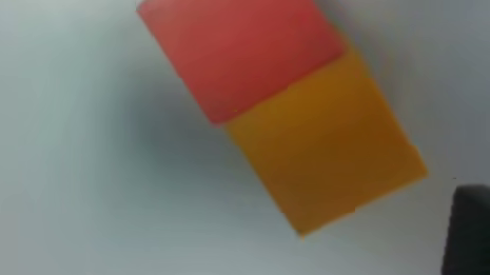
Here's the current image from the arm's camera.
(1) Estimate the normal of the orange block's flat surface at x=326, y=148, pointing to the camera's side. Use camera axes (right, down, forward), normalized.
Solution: (0.07, 0.31, -0.95)
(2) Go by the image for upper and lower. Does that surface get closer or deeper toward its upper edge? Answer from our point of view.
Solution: Closer
